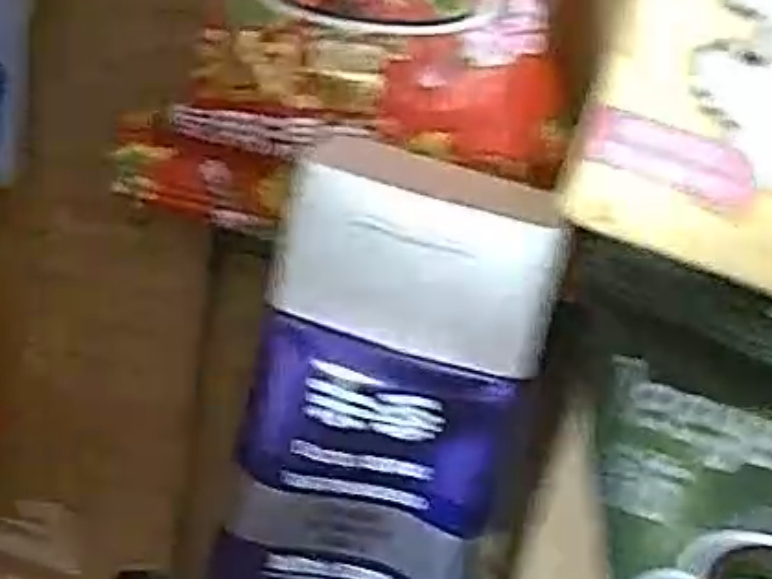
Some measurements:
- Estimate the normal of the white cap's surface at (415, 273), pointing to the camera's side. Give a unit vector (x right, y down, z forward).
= x=-0.26, y=0.24, z=-0.94
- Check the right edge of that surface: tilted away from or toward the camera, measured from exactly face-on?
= Toward
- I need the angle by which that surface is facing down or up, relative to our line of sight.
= 13 degrees down
